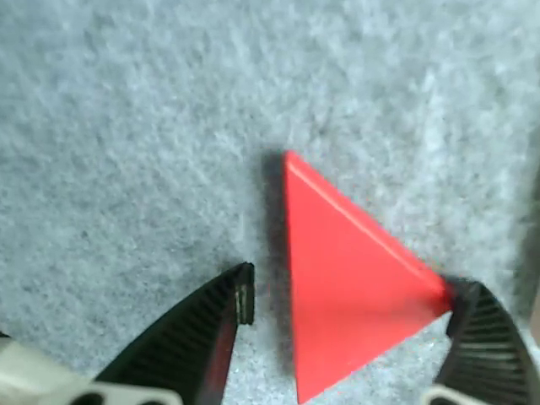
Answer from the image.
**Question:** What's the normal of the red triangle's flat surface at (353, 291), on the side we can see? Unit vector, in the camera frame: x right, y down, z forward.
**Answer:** (-0.14, 0.44, -0.89)

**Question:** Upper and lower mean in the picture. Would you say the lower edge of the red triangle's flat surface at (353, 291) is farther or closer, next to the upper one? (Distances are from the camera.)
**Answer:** farther

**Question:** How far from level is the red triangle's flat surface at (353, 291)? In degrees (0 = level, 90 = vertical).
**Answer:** 4 deg

